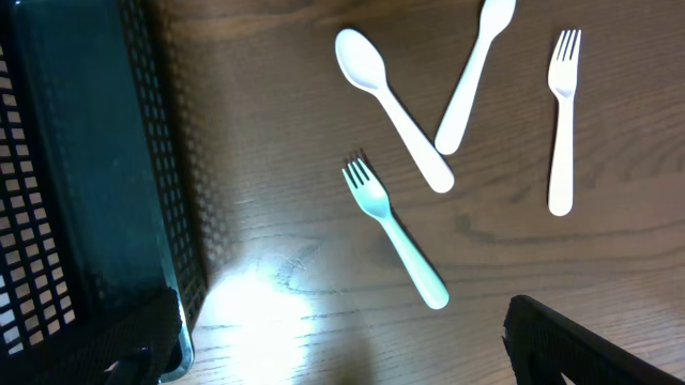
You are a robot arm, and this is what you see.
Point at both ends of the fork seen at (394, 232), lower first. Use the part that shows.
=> (443, 306) and (348, 163)
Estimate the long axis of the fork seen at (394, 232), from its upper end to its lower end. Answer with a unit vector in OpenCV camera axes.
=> x=0.55, y=0.82, z=0.17
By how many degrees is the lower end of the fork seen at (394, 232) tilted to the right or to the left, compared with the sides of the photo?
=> Right by 34°.
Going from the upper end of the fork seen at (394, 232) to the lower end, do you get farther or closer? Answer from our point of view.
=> Farther.
